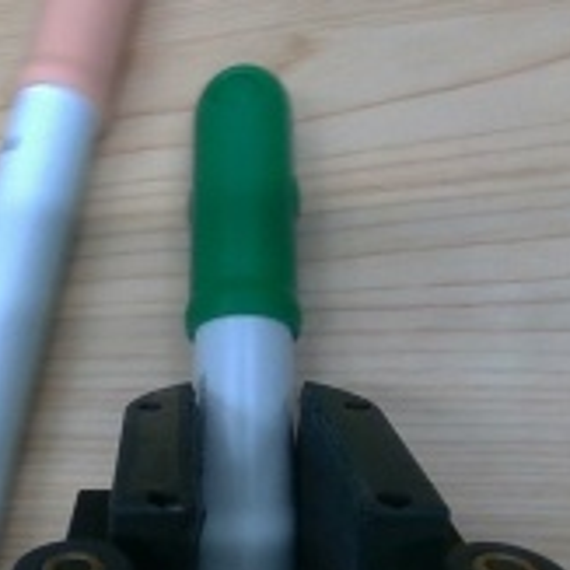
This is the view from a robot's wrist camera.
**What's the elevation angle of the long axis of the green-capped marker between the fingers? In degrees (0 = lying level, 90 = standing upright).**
1°.

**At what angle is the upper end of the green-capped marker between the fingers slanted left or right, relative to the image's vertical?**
0°.

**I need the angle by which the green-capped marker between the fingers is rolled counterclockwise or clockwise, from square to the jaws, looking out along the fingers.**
Clockwise by 2°.

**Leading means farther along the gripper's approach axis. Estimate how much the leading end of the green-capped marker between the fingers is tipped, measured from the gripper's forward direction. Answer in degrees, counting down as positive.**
-55

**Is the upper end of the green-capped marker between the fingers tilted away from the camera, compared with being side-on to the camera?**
Yes.

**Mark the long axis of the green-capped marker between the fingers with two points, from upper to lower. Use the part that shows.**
column 242, row 64 and column 243, row 338

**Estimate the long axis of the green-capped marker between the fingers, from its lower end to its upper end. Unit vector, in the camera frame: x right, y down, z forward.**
(-0.03, -0.89, 0.46)

